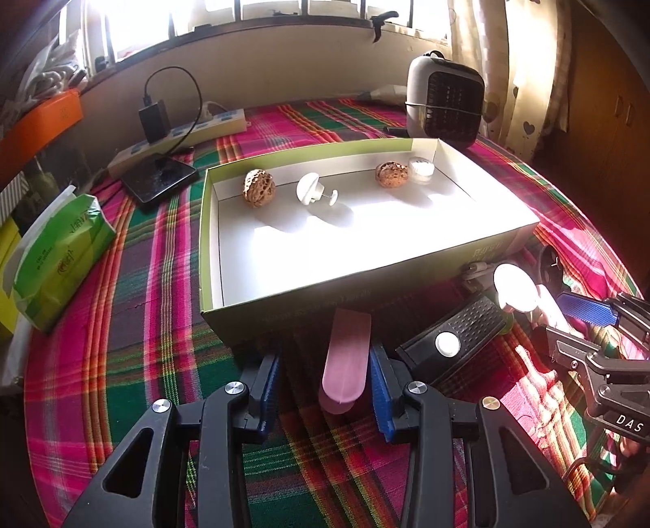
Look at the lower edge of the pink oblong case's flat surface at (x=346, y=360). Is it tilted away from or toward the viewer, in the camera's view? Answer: toward
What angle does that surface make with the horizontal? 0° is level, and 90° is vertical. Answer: 5°
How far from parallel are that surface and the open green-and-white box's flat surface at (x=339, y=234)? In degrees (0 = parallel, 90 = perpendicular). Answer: 5°
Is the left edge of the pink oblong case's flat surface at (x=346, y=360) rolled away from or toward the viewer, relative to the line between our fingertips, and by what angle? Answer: toward by 2°
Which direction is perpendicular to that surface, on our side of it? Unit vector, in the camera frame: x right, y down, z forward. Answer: x=0.05, y=-0.70, z=-0.71
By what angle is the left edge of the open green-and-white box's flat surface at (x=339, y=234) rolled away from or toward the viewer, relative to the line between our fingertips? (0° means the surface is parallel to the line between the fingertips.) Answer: away by 1°
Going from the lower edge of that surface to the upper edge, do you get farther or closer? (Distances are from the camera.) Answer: farther
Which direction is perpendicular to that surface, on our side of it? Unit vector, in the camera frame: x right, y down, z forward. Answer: x=0.00, y=-0.64, z=-0.77
